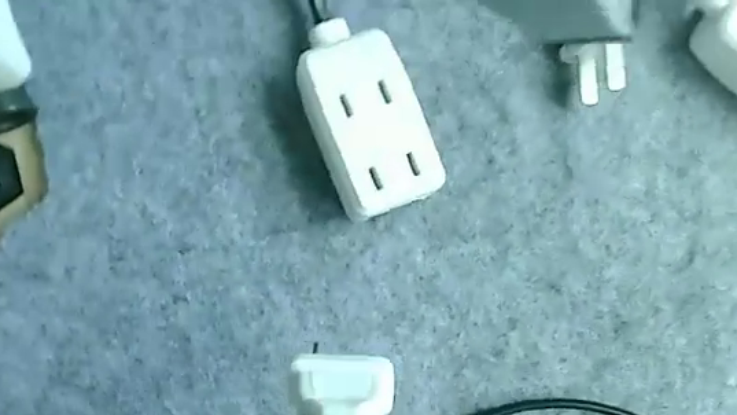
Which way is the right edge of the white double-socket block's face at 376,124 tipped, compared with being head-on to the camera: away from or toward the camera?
away
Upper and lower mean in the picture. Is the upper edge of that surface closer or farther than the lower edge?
farther
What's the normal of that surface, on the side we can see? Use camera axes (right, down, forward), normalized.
[0.22, -0.13, -0.97]
